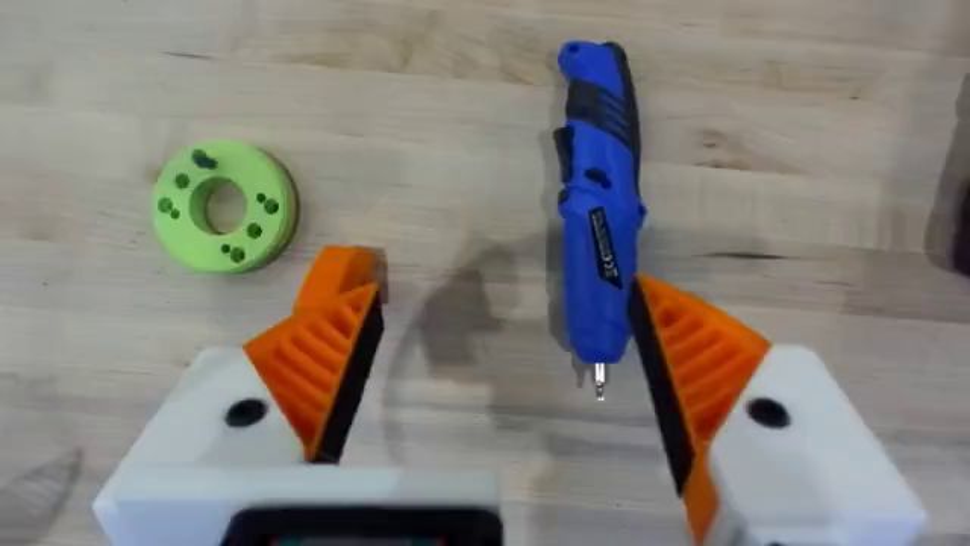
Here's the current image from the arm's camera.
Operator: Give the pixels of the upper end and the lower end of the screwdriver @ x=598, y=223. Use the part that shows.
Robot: x=599, y=39 and x=598, y=399
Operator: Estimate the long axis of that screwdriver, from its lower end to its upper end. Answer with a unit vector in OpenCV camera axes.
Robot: x=0.02, y=-1.00, z=0.07
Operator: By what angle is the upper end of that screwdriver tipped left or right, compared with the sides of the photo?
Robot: 0°
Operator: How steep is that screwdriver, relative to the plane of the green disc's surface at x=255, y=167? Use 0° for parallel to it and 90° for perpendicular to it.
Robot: 3°
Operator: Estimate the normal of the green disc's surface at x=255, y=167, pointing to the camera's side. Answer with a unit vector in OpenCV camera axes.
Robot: x=-0.02, y=-0.01, z=-1.00
